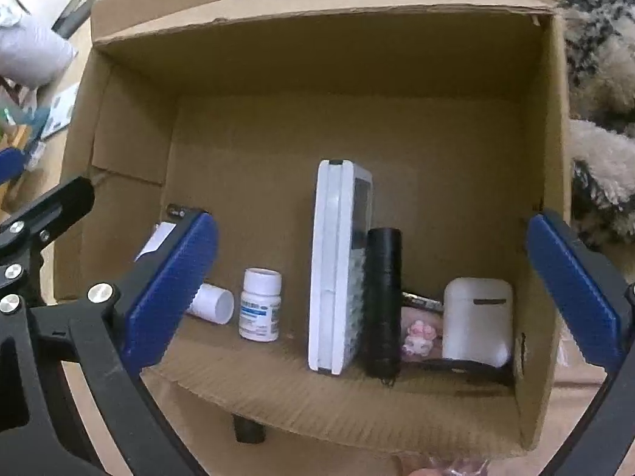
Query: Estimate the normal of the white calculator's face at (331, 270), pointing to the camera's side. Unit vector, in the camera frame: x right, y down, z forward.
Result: [-0.35, 0.04, -0.94]
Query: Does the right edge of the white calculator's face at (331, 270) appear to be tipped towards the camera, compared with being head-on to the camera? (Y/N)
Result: Y
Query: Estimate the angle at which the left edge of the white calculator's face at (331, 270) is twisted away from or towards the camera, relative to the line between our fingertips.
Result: away by 12°
